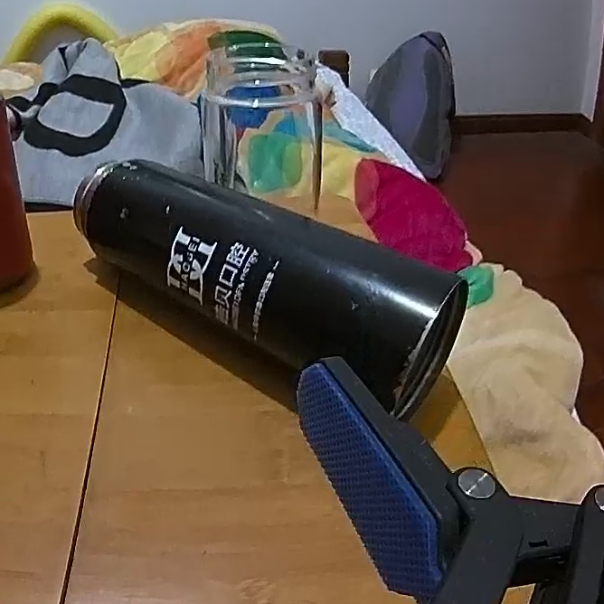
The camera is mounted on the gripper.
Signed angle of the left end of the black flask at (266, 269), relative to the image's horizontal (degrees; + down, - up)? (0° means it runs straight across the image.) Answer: -24
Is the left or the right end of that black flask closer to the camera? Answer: right
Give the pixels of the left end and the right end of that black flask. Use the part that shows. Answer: (78, 185) and (450, 354)
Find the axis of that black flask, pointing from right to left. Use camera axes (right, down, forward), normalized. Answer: x=-0.81, y=-0.38, z=0.43
